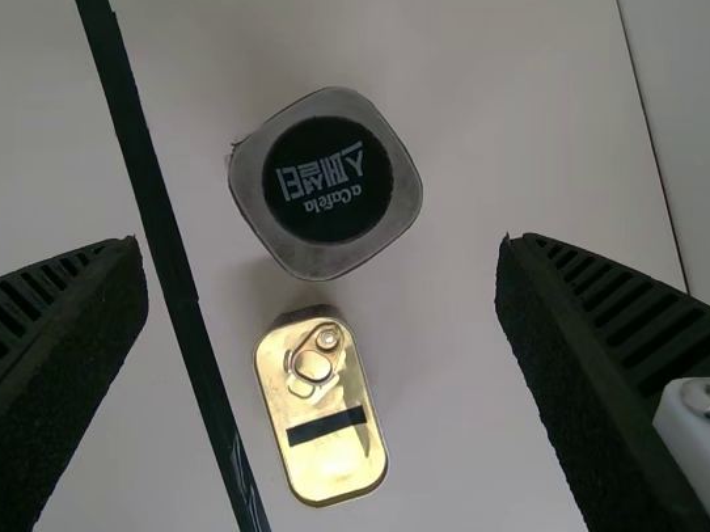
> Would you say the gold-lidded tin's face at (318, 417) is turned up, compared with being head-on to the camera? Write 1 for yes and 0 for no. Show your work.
Normal (right, down, forward): (0.07, 0.12, -0.99)
Result: 0
